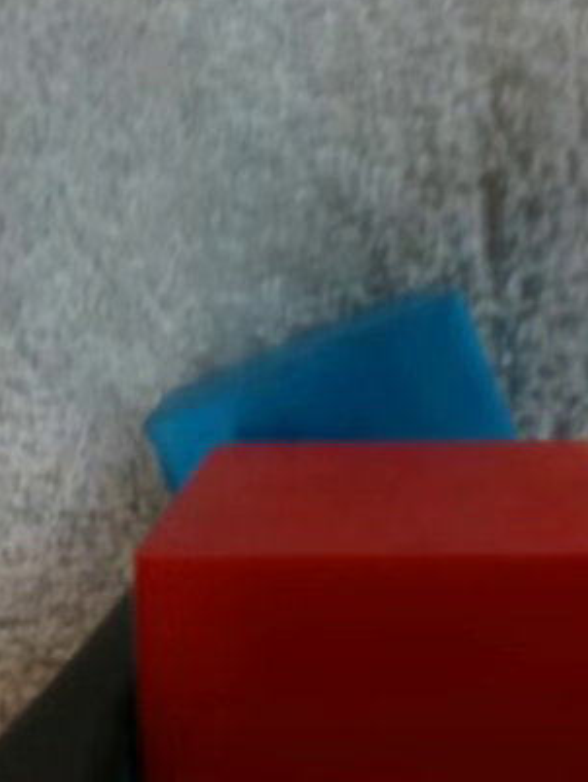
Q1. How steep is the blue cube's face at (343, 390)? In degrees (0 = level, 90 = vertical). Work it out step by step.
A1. Normal (right, down, forward): (0.04, 0.11, -0.99)
Up: (0.02, 0.11, -0.99)
Result: 1°

